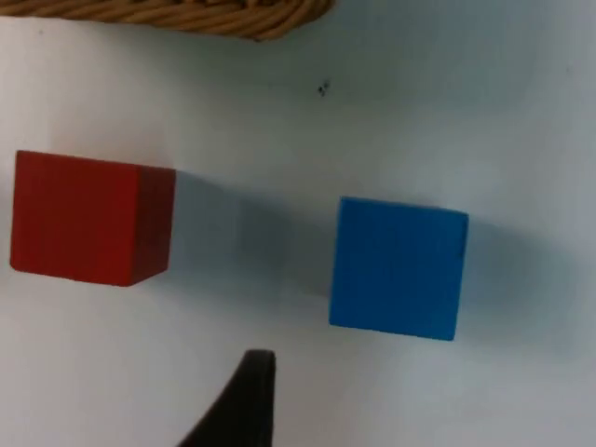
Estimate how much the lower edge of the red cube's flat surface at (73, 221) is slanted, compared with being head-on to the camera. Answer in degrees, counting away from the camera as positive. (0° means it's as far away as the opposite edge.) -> 3
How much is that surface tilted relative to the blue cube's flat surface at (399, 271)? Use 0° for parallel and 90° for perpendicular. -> 1°.
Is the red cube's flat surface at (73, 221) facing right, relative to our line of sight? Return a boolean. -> False
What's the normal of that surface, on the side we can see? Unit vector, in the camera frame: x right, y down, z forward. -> [-0.09, 0.04, -1.00]
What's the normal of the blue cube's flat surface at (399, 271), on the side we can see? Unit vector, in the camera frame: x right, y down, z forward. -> [-0.08, 0.04, -1.00]
